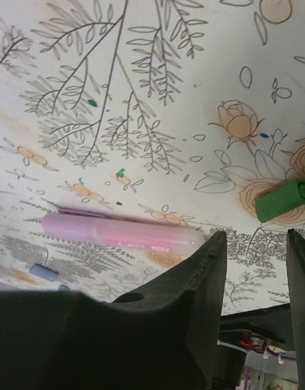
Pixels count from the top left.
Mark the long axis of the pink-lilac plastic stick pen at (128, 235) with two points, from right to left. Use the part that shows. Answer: (203, 244) and (41, 223)
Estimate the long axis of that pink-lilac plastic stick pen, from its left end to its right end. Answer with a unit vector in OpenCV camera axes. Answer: [0.89, 0.10, -0.45]
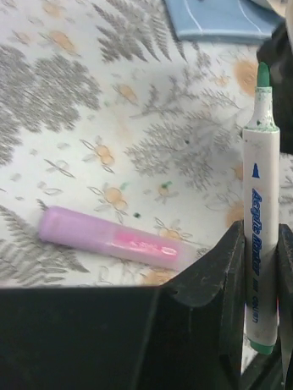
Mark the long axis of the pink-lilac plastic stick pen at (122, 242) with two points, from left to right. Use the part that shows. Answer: (40, 221) and (194, 260)
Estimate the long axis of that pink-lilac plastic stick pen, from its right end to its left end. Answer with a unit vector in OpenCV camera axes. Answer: [-0.89, -0.33, -0.32]
